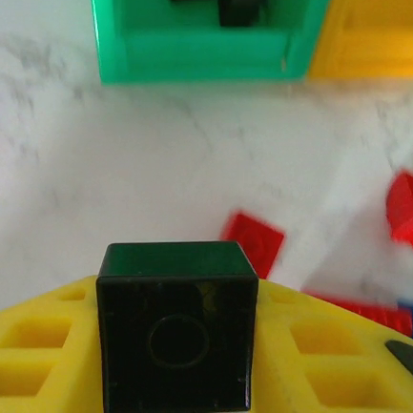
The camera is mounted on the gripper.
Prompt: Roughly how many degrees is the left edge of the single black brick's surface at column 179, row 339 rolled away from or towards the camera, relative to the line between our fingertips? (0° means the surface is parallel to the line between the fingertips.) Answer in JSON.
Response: {"direction": "towards", "degrees": 4}

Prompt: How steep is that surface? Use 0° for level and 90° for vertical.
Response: 18 deg

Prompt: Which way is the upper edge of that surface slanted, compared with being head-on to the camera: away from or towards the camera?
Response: Towards

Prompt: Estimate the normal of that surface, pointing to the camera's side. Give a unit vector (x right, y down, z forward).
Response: (0.13, 0.26, -0.96)

